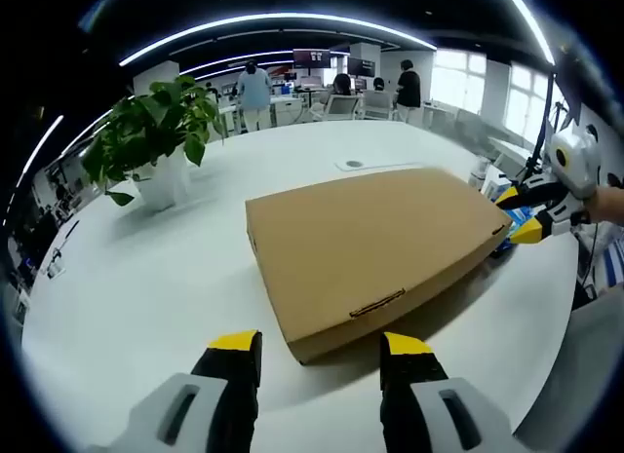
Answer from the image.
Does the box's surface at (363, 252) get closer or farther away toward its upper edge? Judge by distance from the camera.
Farther away.
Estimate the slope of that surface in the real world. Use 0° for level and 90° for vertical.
1 degree.
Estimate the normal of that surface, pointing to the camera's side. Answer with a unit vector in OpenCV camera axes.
[-0.03, -0.77, -0.64]
